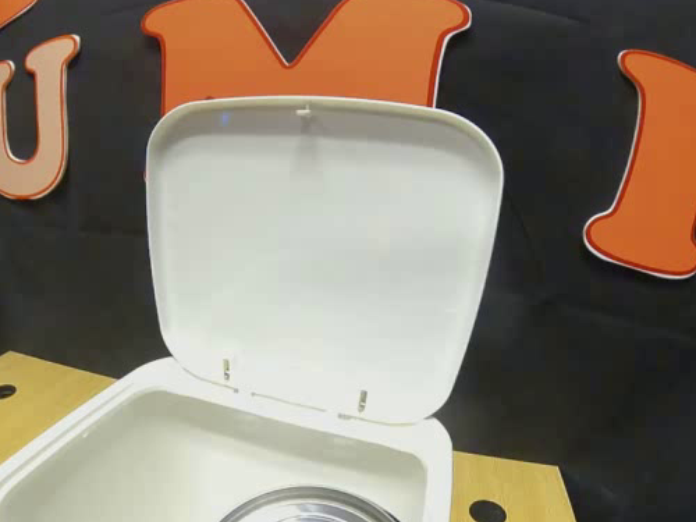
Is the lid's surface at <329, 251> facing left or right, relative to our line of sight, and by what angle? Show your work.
Normal (right, down, forward): [-0.27, 0.16, -0.95]
Result: 18 degrees left
